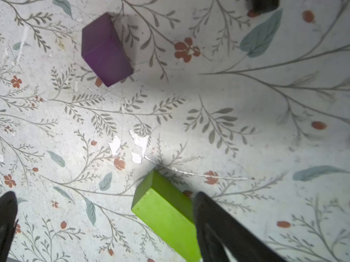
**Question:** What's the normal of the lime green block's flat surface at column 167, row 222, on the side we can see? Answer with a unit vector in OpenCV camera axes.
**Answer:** x=0.04, y=0.30, z=-0.95

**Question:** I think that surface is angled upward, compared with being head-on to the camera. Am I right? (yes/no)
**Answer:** No

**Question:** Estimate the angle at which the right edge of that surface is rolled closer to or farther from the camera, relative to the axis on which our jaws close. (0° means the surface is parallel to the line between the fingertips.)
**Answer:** 19° closer

